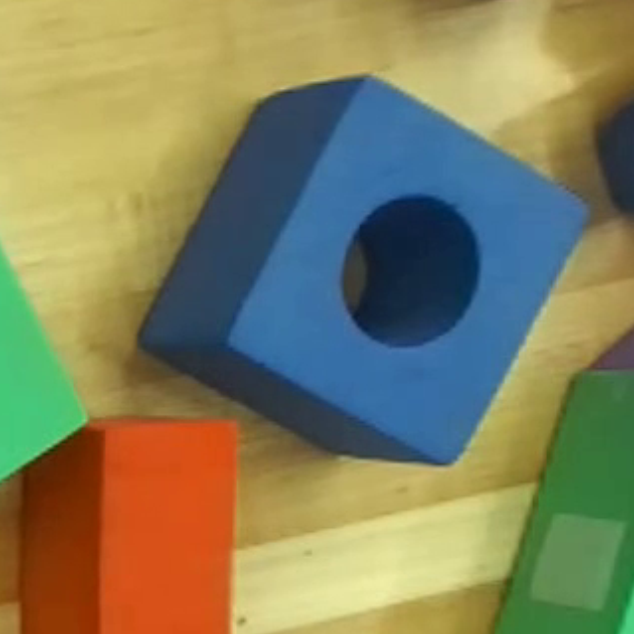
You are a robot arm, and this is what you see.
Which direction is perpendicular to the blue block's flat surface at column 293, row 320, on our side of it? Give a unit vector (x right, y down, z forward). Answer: (0.63, 0.00, -0.77)
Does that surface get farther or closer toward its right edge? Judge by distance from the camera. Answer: Farther
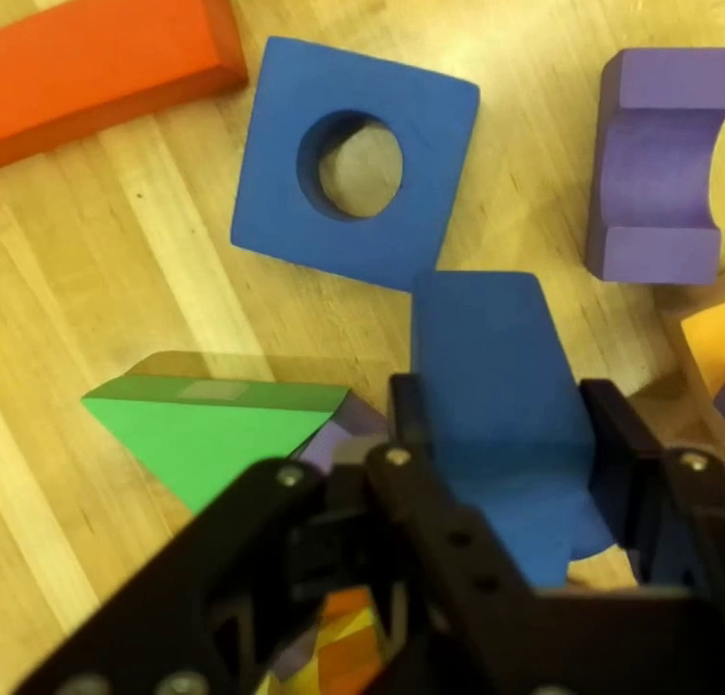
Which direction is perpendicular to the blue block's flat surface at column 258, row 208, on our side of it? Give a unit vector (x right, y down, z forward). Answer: (-0.16, 0.21, -0.96)
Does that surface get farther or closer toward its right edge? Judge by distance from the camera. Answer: Closer
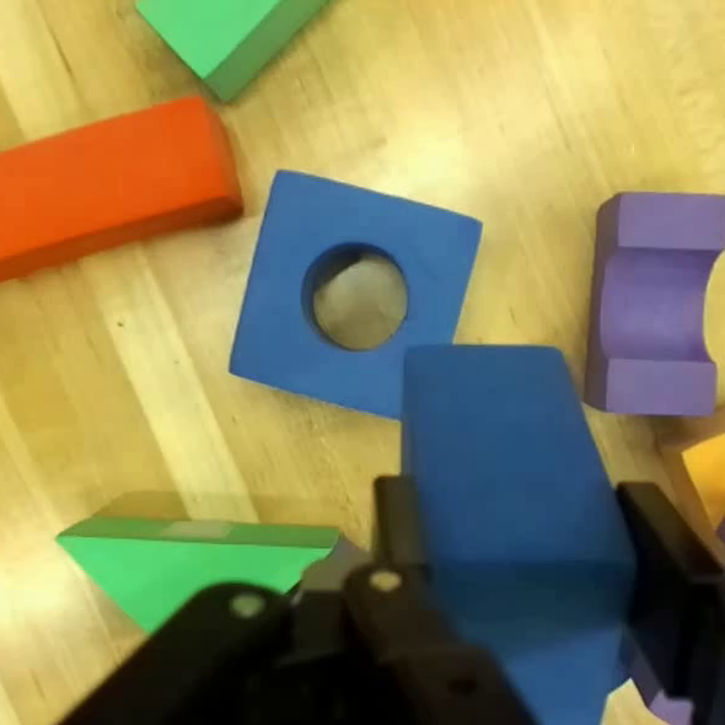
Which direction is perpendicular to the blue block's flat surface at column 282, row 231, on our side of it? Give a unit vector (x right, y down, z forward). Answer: (-0.07, 0.03, -1.00)
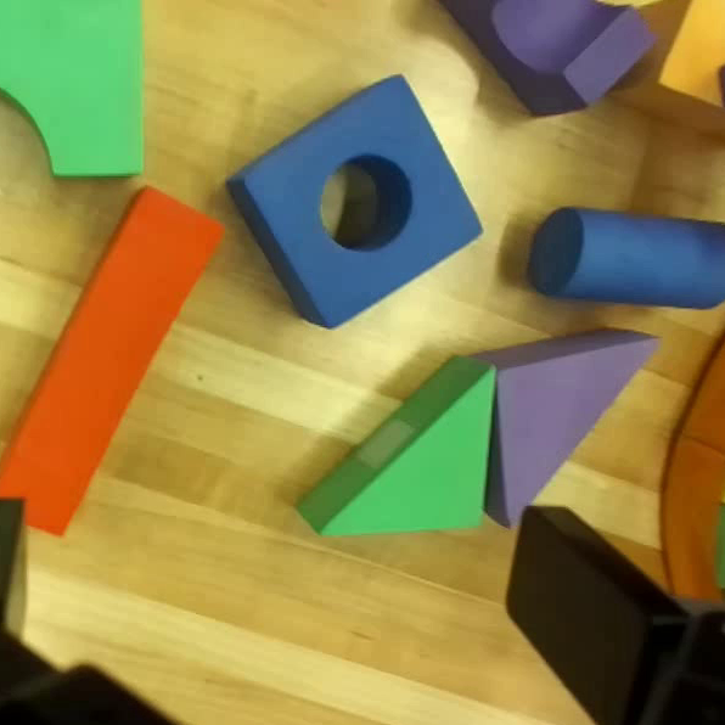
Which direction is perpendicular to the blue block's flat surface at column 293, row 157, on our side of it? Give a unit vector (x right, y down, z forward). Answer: (0.34, 0.15, -0.93)
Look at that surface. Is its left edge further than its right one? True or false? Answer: False
